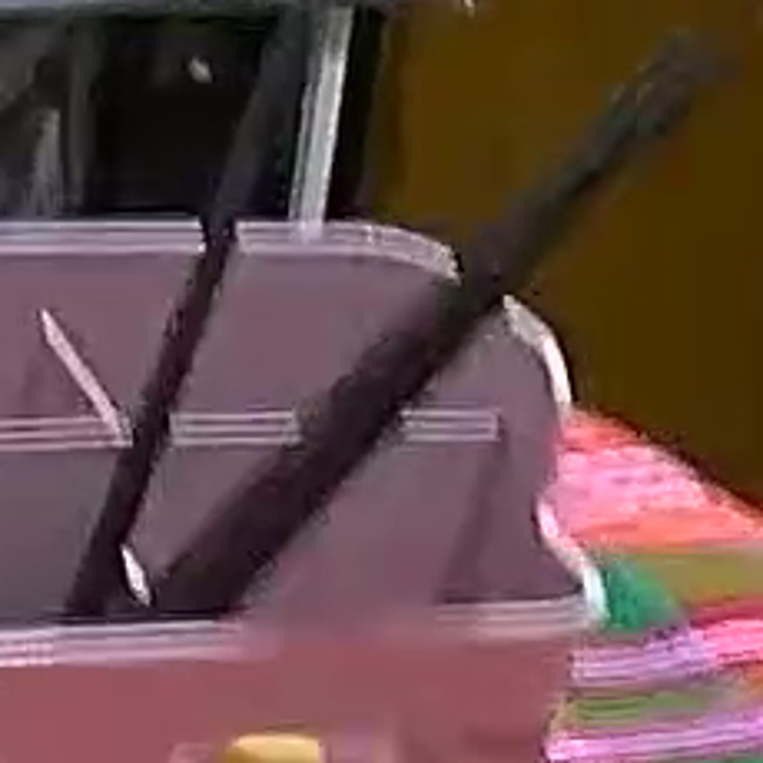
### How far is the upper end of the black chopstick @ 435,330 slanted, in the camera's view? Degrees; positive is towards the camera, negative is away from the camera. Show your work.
Ends: upper 711,40; lower 166,628
Axis, lower to upper (right, down, forward): (0.66, -0.74, -0.11)
Result: 5

